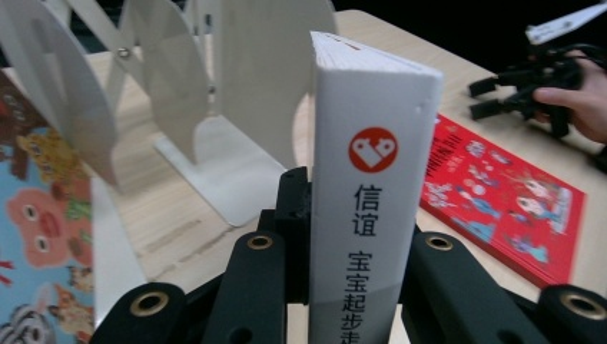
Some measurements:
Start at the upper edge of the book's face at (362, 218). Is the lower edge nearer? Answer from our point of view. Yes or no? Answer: No
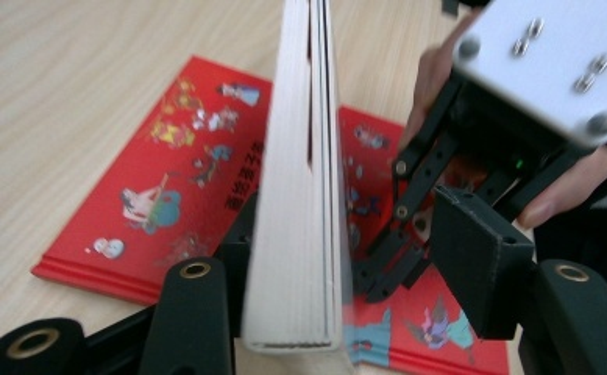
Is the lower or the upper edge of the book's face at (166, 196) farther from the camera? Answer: The upper edge
